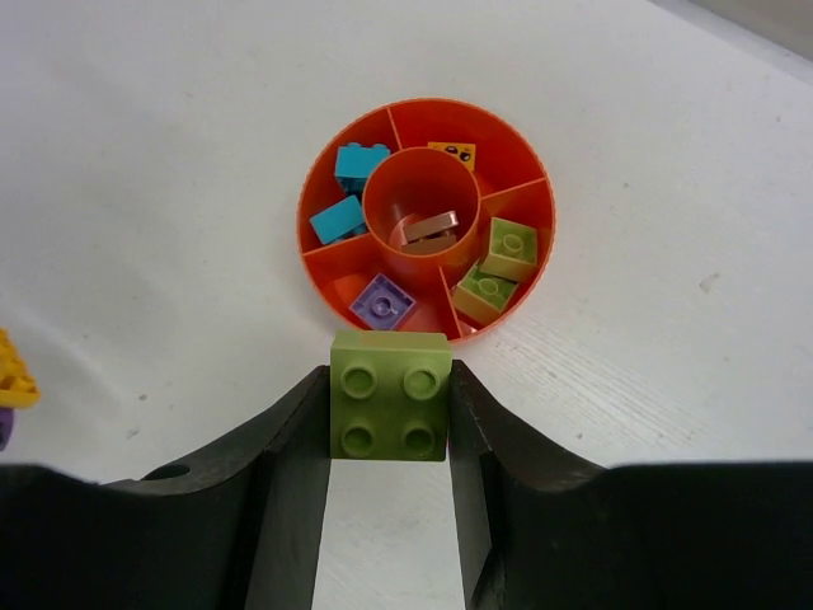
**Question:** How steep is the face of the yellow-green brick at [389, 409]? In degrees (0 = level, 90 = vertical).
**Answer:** 24°

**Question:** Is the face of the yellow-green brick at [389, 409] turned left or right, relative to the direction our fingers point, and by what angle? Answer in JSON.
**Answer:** {"direction": "right", "degrees": 4}

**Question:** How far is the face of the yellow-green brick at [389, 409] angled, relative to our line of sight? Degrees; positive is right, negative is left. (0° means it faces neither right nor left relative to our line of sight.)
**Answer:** 1

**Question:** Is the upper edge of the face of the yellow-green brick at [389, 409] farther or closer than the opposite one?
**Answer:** Closer

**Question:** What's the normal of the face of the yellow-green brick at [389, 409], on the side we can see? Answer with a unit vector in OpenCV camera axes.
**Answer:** (0.05, 0.22, -0.97)

